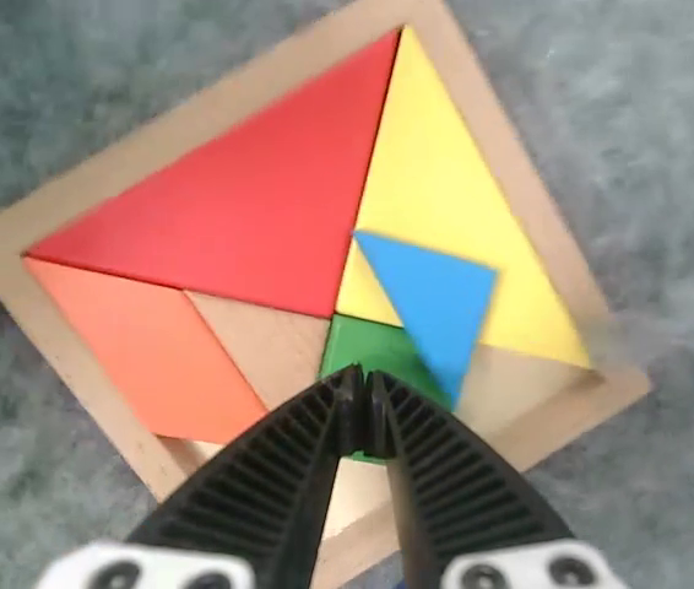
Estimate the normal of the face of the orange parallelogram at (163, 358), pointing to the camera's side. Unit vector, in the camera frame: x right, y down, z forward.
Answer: (0.04, 0.16, -0.99)
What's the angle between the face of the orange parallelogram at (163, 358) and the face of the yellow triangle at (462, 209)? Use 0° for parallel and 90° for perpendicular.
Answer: 2°
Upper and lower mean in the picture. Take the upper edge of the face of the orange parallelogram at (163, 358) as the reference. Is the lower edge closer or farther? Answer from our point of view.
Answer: Farther
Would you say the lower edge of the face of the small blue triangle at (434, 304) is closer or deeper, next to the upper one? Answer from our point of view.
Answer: Deeper
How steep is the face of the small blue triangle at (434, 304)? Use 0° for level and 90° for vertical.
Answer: 4°
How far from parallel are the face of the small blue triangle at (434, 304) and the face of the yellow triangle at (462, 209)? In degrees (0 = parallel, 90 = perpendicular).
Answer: 2°
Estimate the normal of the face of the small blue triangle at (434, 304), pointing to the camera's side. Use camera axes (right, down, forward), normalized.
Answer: (0.05, 0.16, -0.99)
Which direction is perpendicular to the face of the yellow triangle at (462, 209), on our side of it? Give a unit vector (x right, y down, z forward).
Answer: (0.06, 0.13, -0.99)
